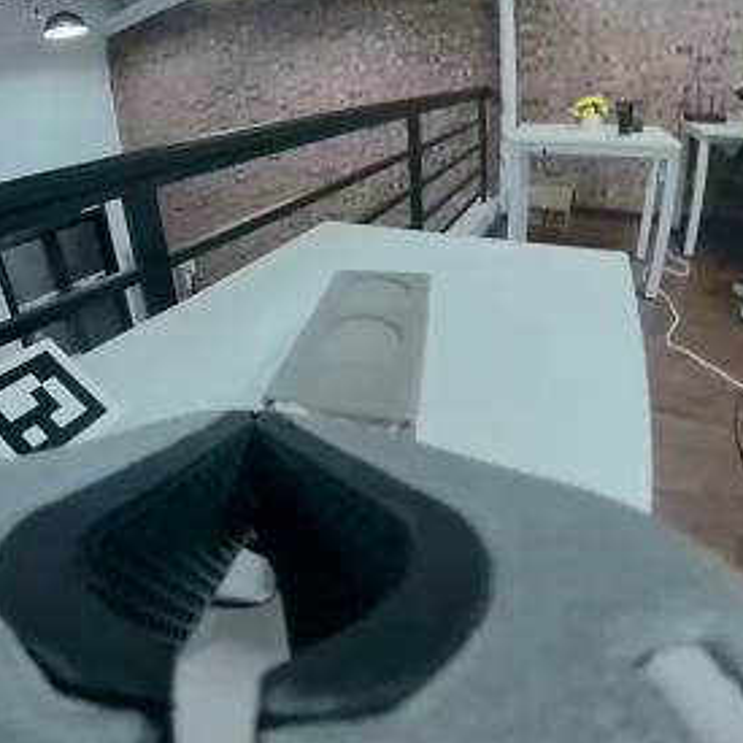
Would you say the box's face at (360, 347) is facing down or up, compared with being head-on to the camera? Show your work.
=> Normal (right, down, forward): x=0.02, y=-0.79, z=-0.61
Result: up
